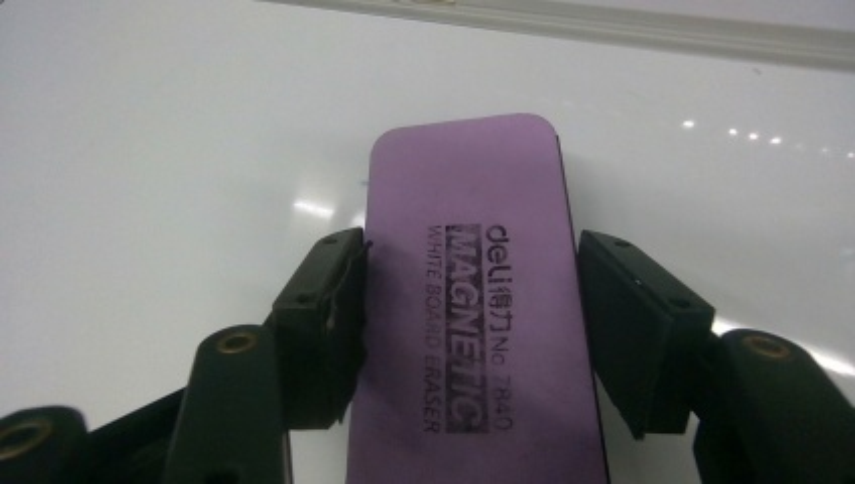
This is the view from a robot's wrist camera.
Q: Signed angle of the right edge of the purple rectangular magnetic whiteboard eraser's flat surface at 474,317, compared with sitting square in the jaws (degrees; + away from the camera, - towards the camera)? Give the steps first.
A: Normal (right, down, forward): [-0.17, -0.40, -0.90]
Line between the fingertips: [1.00, 0.01, 0.01]
Result: -10
